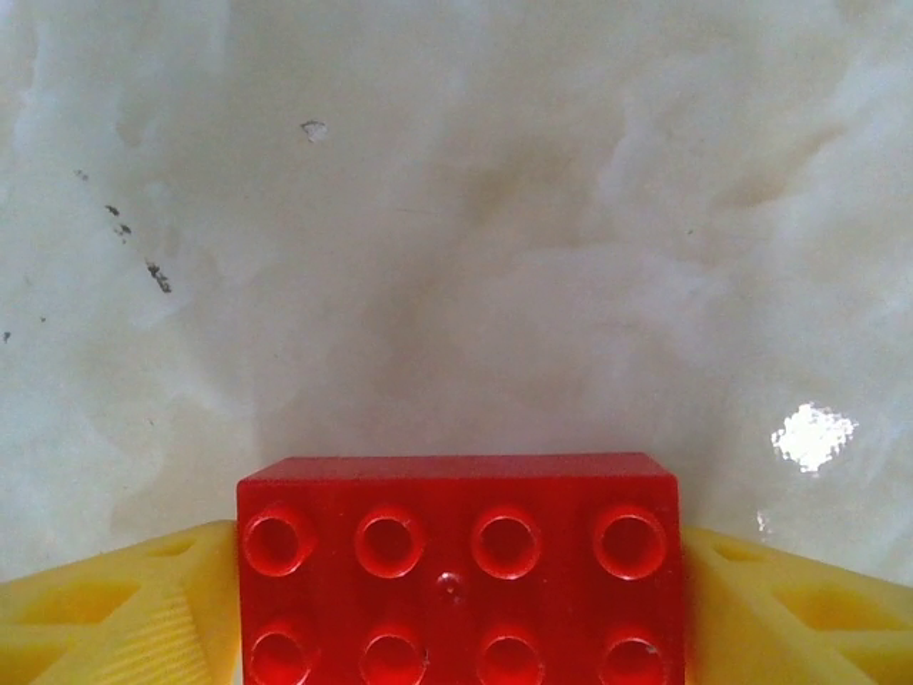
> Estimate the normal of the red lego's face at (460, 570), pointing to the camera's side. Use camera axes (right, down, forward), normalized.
[-0.07, -0.03, -1.00]
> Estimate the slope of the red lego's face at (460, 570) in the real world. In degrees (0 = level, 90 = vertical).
2 degrees
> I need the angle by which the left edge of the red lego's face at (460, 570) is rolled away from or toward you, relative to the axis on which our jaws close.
4 degrees away from me
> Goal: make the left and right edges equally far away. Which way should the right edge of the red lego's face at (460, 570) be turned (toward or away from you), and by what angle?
Turn it 4 degrees away from me
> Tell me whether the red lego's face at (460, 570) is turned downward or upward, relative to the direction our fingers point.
Upward
